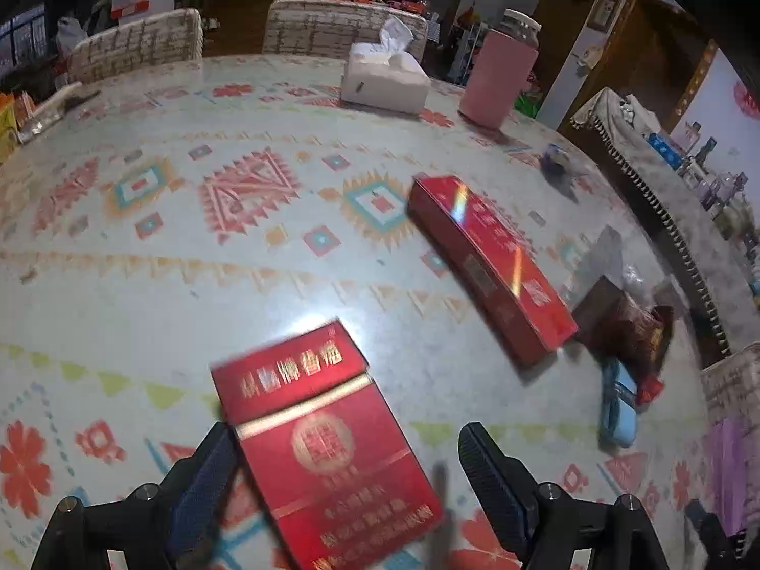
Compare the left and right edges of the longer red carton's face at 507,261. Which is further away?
the right edge
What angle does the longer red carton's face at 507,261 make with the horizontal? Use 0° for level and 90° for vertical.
2 deg
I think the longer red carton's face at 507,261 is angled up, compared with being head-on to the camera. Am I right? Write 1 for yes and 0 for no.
1
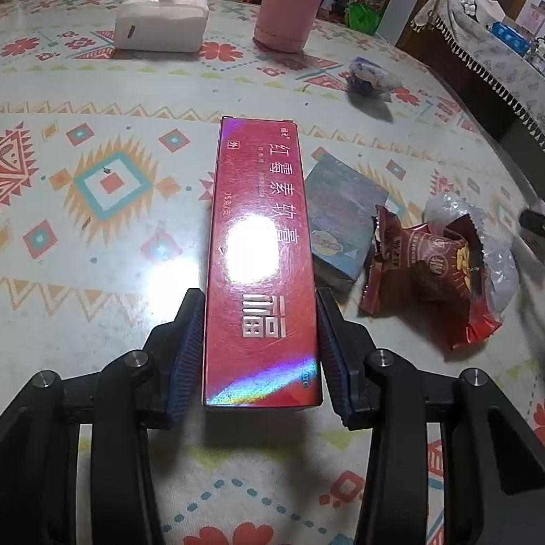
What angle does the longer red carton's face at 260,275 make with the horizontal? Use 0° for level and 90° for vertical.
9 deg
